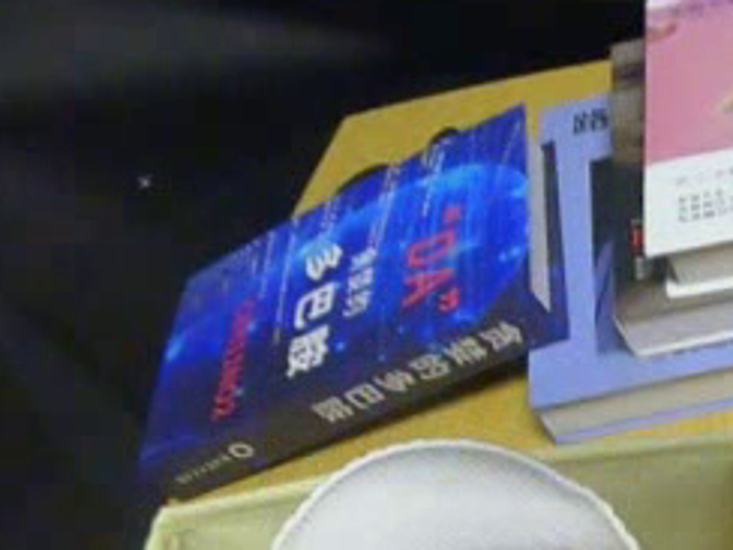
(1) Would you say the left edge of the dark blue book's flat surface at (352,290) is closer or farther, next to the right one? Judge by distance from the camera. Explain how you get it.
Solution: Normal (right, down, forward): x=-0.60, y=-0.59, z=-0.54
Result: farther
